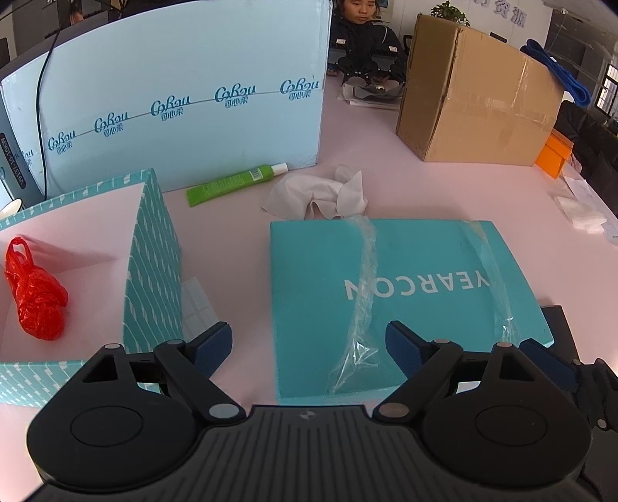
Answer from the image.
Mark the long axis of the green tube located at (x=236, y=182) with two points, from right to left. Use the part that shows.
(x=287, y=166) and (x=187, y=200)

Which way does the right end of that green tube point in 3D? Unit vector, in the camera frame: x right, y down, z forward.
(0.90, -0.35, 0.25)

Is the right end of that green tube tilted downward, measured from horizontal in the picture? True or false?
False.

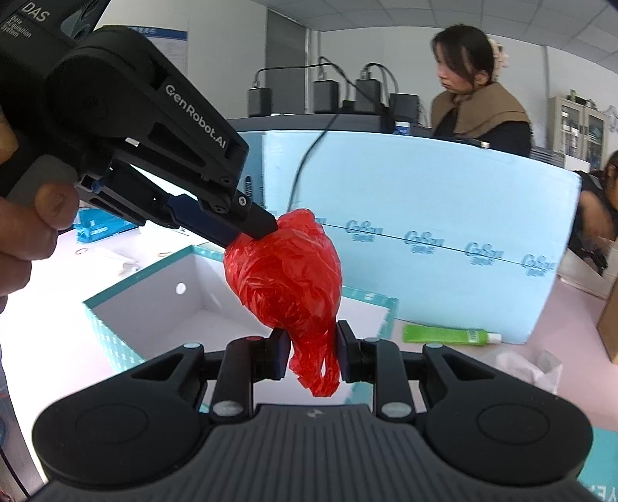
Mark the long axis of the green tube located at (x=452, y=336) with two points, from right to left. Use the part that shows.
(x=501, y=338) and (x=403, y=332)

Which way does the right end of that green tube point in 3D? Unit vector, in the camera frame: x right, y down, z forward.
(0.94, 0.06, -0.34)

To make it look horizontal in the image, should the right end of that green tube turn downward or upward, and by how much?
Turn it up by 3 degrees.

